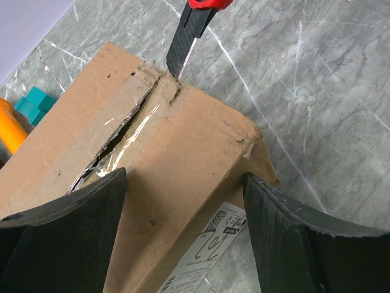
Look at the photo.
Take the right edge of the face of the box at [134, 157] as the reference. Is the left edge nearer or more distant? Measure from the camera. more distant
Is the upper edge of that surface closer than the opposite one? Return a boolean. false
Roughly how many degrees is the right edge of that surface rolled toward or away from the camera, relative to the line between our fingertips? 21° toward
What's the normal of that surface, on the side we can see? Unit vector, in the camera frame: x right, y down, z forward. (-0.35, -0.32, -0.88)
